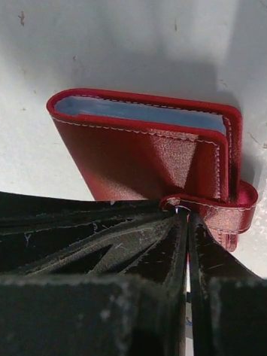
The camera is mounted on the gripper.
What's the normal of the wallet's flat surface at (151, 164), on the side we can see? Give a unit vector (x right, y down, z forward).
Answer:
[-0.38, 0.72, -0.57]
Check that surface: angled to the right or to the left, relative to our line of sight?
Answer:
to the left
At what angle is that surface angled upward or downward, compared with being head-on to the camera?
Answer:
48° downward
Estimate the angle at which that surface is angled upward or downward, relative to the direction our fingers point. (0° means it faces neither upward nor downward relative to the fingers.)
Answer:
1° upward
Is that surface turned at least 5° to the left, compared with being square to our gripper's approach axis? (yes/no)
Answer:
yes
